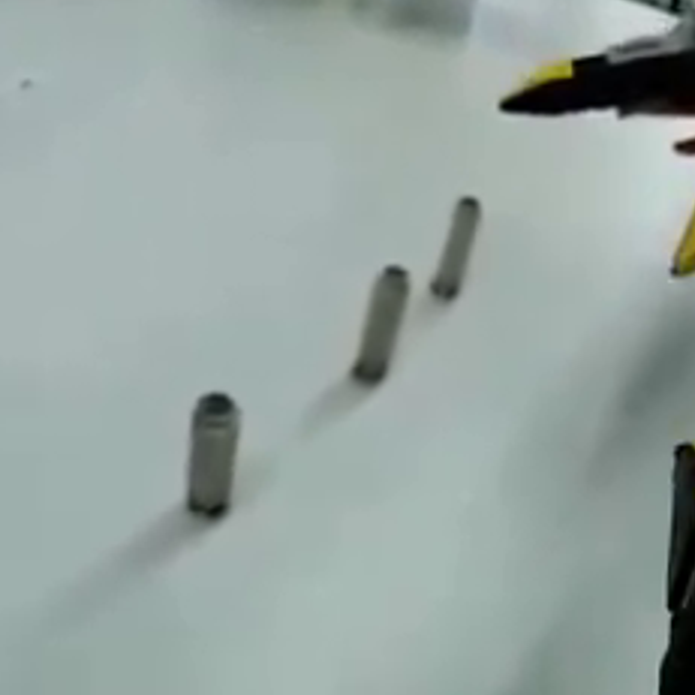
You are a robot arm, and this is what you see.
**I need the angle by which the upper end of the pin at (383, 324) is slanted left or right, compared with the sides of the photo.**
14 degrees right

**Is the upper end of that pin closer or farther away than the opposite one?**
closer

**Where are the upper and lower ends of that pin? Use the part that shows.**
(397, 265) and (368, 383)

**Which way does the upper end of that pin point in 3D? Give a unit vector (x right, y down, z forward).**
(0.15, -0.74, -0.66)

